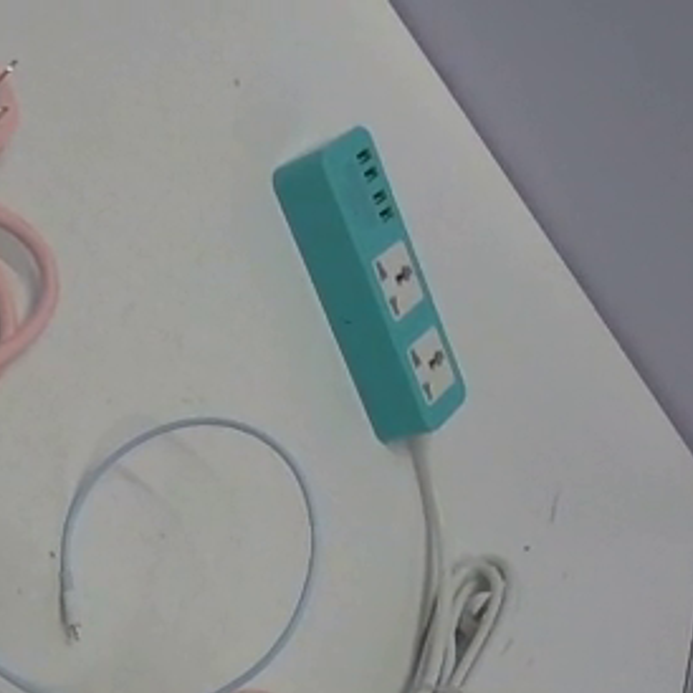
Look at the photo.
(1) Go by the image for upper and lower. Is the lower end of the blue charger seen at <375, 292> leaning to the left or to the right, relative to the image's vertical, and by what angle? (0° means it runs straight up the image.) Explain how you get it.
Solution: Ends: lower <430, 431>; upper <317, 148>
Result: 22 degrees right.
